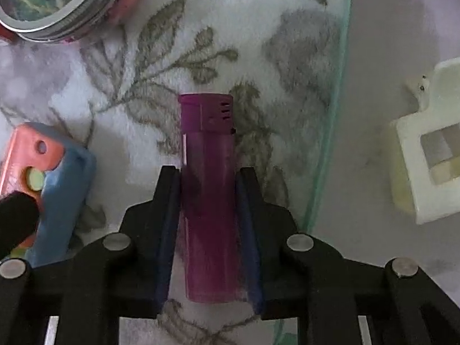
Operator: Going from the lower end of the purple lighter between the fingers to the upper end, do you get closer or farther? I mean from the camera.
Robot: closer
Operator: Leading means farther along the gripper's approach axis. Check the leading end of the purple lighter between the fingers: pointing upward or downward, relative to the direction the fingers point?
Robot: upward
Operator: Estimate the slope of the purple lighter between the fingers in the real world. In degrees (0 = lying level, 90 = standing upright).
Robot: 1 degree
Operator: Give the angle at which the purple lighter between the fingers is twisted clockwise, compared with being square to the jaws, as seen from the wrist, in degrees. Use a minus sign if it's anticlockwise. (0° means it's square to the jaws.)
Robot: -3
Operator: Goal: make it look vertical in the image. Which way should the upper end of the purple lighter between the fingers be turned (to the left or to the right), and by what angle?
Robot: turn it to the right by 3 degrees
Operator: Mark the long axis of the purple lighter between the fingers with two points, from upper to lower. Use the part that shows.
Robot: <204, 93> and <214, 303>
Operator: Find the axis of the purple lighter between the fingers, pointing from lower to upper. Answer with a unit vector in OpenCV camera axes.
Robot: x=-0.05, y=-0.99, z=-0.12
